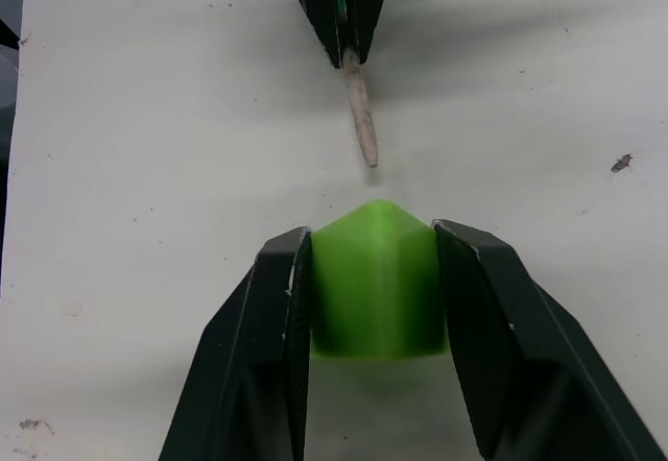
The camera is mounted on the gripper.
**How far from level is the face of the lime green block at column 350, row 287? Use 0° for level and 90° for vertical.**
40°

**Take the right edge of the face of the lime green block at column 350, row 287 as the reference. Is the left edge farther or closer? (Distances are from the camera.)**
farther

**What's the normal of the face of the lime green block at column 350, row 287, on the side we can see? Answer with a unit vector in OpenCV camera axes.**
x=-0.66, y=-0.15, z=-0.73

